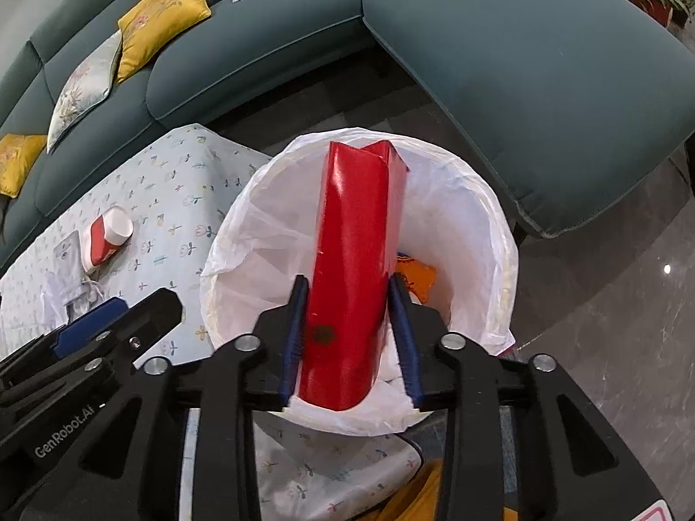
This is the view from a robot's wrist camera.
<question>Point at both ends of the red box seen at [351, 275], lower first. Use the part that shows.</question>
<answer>[330, 410] and [370, 138]</answer>
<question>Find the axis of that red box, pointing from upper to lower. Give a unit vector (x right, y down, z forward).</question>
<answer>[-0.14, 0.99, -0.04]</answer>
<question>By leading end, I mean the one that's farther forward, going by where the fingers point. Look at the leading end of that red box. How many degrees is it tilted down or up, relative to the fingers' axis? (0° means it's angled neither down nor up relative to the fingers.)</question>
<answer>63° up</answer>
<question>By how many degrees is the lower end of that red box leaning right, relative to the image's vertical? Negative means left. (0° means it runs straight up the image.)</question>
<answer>-8</answer>
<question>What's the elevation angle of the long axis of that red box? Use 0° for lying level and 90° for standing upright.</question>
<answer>12°</answer>
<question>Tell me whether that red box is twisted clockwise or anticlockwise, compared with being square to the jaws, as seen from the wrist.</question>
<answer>clockwise</answer>
